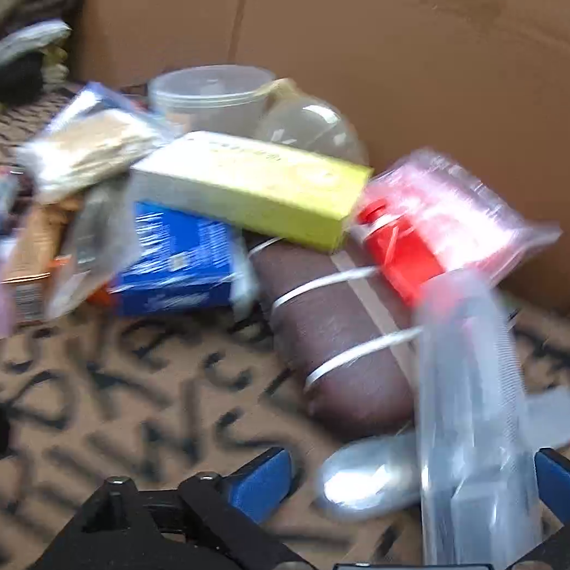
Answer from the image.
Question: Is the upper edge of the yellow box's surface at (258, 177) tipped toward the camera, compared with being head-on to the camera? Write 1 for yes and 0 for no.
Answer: 0

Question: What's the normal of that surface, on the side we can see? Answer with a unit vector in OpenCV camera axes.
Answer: x=0.10, y=-0.74, z=-0.67

